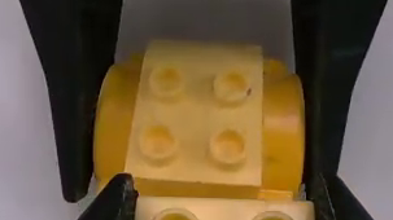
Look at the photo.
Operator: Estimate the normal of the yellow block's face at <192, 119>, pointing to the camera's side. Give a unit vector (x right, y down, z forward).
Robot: [0.03, -0.49, -0.87]
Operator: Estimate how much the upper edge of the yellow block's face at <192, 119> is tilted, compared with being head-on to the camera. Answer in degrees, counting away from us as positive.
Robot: 28
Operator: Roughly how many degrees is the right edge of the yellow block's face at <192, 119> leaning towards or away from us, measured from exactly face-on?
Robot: away by 1 degree
